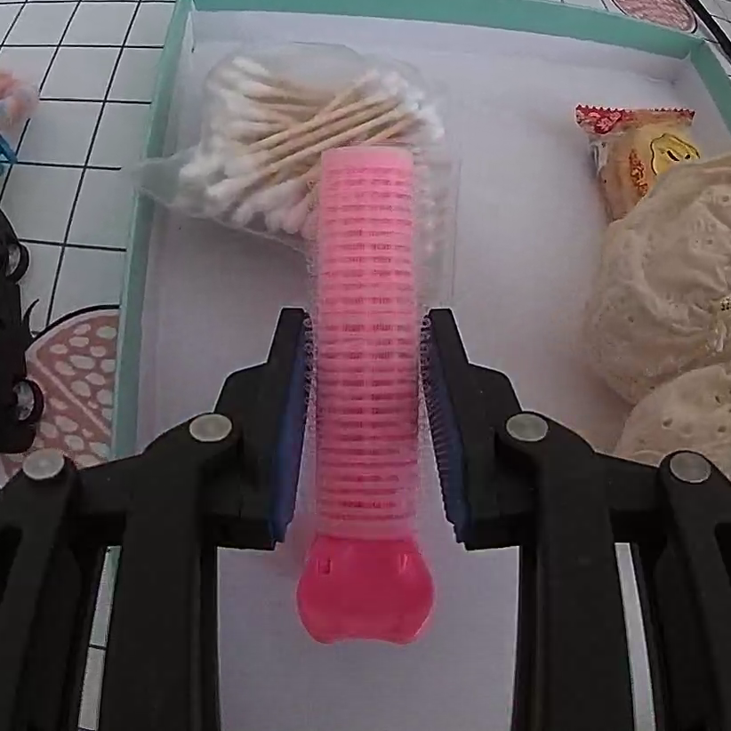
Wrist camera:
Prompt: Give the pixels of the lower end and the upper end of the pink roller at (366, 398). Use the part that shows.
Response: (360, 643) and (370, 147)

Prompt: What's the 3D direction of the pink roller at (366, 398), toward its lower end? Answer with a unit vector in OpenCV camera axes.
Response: x=-0.02, y=1.00, z=-0.02

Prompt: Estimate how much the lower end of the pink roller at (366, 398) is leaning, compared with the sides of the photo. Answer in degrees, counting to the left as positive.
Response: 1

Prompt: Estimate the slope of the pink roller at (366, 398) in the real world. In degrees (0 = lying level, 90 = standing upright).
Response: 13°

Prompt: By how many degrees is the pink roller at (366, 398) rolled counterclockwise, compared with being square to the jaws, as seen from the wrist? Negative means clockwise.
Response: -1

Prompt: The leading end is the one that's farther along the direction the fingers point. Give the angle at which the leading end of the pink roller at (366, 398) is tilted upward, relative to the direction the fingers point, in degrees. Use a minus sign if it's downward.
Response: 55

